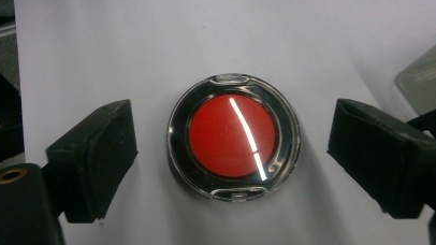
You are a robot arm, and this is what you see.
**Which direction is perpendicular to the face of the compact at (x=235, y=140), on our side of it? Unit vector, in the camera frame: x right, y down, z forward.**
[0.01, -0.31, -0.95]

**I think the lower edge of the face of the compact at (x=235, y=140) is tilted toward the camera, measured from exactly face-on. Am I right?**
yes

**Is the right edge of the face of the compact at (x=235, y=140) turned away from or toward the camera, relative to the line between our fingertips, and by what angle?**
0°

